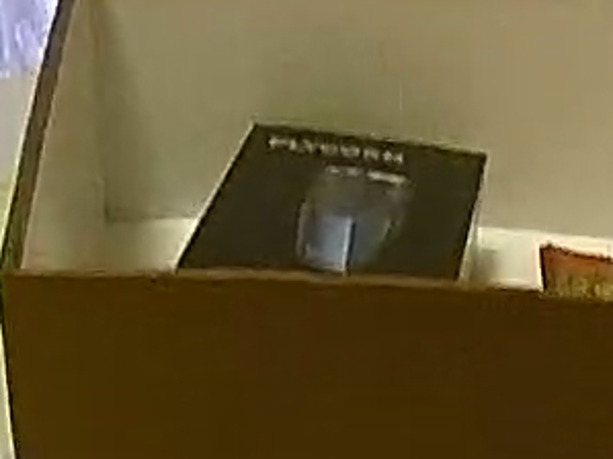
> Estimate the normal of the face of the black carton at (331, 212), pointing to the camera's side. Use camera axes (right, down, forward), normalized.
[0.05, -0.88, -0.48]
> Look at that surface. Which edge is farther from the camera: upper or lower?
Upper
